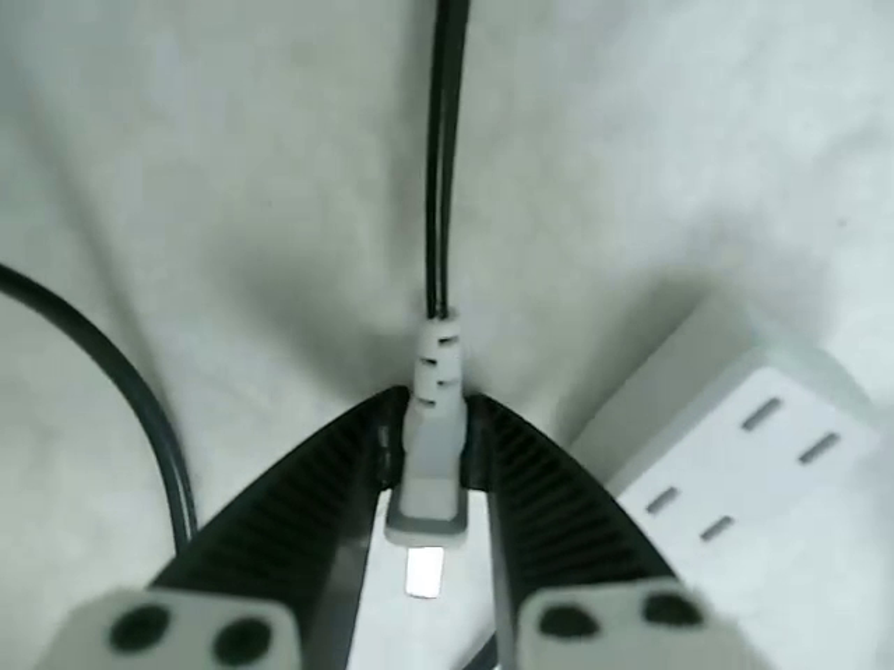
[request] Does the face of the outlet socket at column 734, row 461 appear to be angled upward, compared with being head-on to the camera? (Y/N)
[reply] N
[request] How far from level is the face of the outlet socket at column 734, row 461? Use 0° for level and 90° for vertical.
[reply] 2°
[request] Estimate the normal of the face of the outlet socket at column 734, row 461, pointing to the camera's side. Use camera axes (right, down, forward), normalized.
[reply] [-0.01, 0.49, -0.87]
